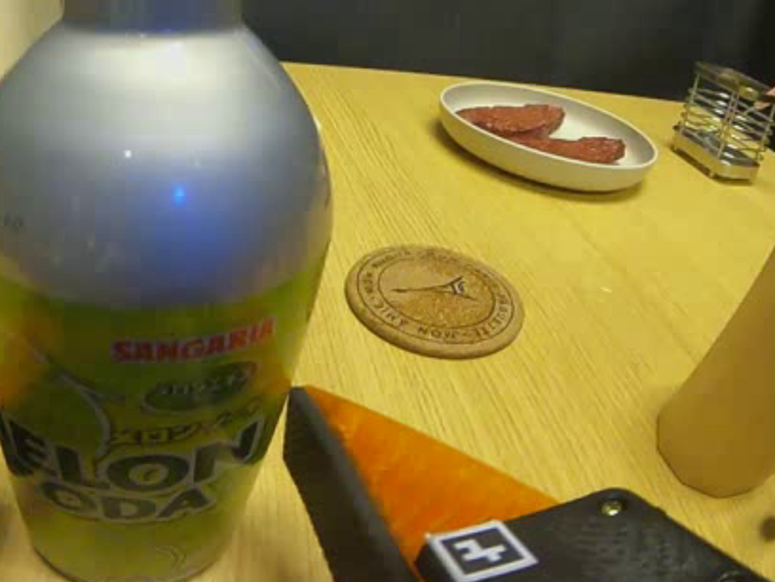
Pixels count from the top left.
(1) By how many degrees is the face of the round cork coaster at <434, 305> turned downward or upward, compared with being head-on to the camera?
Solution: Up by 52°.
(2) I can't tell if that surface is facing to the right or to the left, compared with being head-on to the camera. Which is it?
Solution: Right.
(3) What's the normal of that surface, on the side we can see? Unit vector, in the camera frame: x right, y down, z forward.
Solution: (0.23, -0.77, -0.59)
